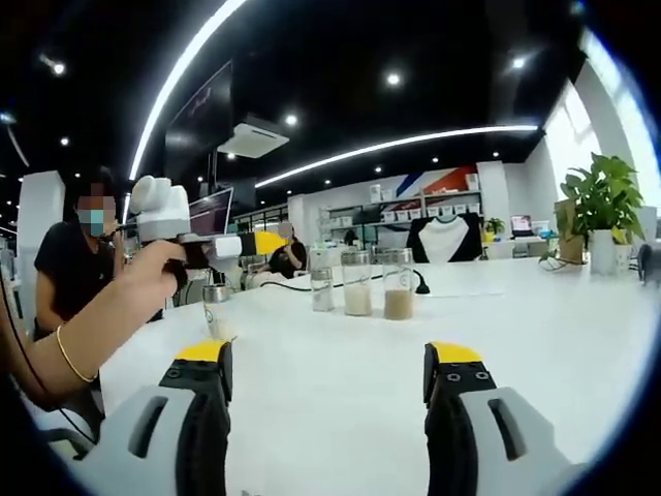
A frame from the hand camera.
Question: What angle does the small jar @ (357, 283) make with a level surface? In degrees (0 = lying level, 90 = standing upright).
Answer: 88 degrees.

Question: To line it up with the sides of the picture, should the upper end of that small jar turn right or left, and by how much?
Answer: Turn it 1 degree right.

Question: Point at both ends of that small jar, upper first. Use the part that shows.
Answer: (356, 250) and (357, 316)

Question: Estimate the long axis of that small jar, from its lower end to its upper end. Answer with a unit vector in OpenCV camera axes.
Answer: [-0.04, -1.00, -0.03]

